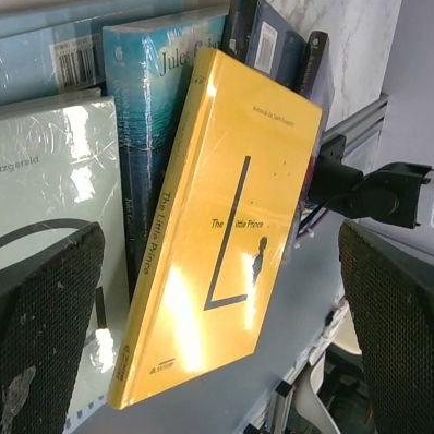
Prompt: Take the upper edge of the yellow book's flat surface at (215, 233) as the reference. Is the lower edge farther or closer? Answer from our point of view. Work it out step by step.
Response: Normal (right, down, forward): x=0.75, y=0.31, z=-0.58
Result: Farther

